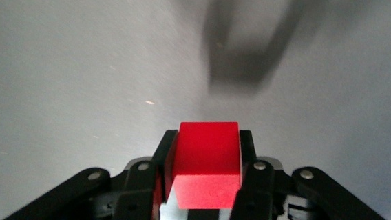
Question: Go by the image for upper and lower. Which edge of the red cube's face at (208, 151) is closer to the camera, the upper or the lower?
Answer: Lower

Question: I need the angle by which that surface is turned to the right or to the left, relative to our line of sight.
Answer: Left by 3 degrees

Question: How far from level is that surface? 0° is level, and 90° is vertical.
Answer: 90 degrees

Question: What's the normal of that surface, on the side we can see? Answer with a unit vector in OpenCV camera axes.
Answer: x=-0.07, y=-0.67, z=-0.74

